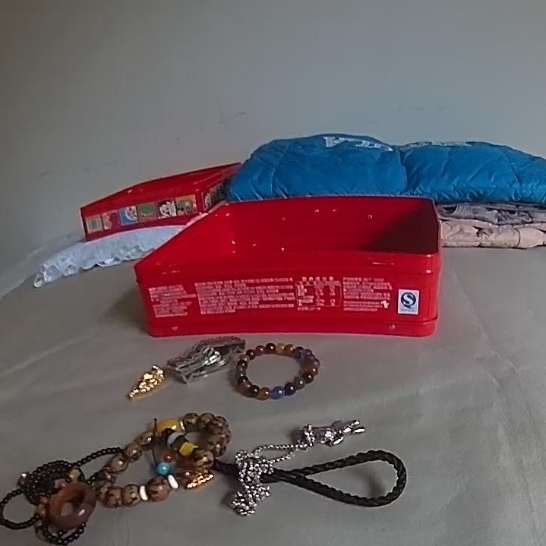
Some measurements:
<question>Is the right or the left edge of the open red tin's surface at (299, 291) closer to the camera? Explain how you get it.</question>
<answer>Normal (right, down, forward): (-0.26, 0.33, -0.91)
Result: The right edge</answer>
